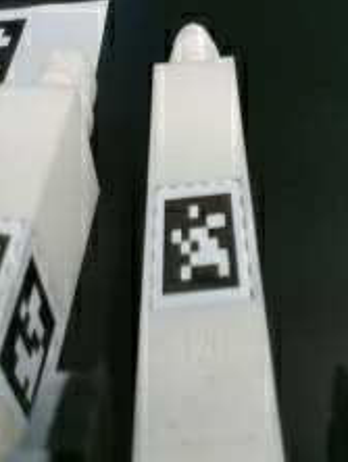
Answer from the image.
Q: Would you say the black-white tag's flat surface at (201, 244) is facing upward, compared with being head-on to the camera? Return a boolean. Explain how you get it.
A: Normal (right, down, forward): (-0.12, -0.71, -0.69)
Result: True
